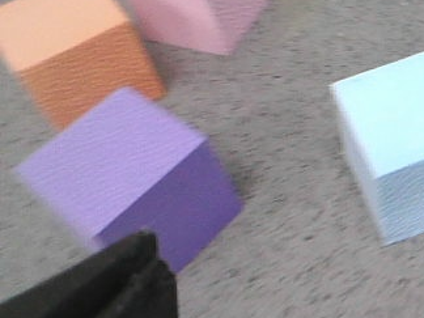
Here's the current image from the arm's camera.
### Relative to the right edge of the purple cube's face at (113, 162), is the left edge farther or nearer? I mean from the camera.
Farther

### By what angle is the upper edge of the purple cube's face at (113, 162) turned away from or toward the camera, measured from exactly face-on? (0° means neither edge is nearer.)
40° away from the camera

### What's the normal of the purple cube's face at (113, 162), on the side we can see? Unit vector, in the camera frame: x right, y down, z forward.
x=-0.30, y=-0.59, z=-0.75

